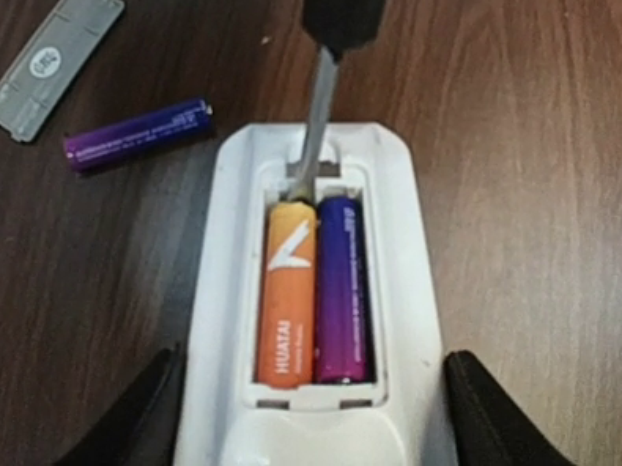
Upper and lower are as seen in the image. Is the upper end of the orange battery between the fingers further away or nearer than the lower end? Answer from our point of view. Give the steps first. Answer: Ends: upper <297, 203>; lower <279, 388>
Axis, lower to upper (right, down, forward): x=0.06, y=-0.82, z=0.57
Result: Further away.
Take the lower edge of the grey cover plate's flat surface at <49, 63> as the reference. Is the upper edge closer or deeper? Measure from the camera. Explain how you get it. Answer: Normal (right, down, forward): x=0.01, y=-0.18, z=-0.98
Result: Deeper.
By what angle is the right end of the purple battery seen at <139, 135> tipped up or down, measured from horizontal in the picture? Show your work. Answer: Ends: right <212, 112>; left <66, 158>
Result: 17 degrees up.
